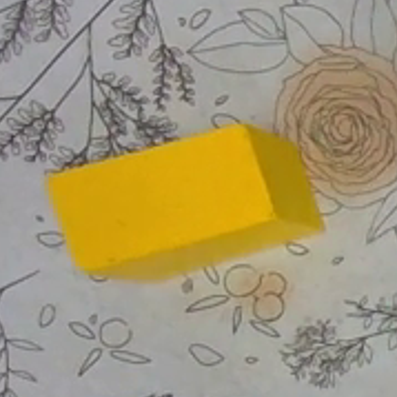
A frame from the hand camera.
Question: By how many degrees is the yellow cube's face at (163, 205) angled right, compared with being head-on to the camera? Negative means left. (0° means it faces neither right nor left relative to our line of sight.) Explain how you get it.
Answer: Normal (right, down, forward): [-0.53, -0.11, -0.84]
Result: -33

